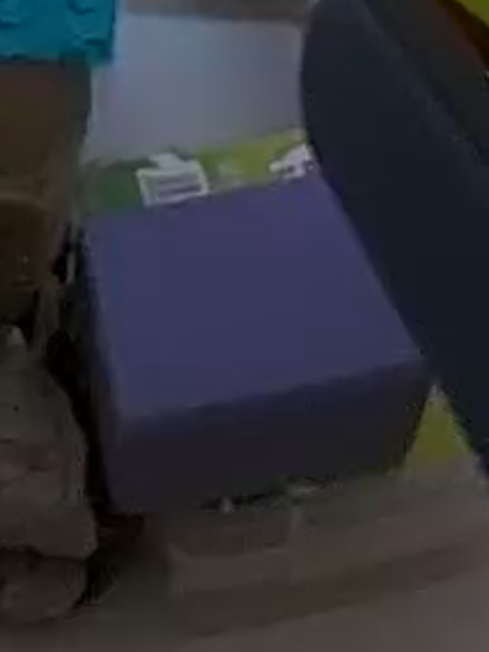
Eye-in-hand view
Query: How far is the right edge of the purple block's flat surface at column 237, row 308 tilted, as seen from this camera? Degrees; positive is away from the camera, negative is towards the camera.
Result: 5
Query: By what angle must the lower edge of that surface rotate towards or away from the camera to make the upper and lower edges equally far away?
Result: Turn it 43° away from the camera.
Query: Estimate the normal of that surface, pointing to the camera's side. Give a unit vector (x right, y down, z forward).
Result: x=0.07, y=-0.68, z=-0.73
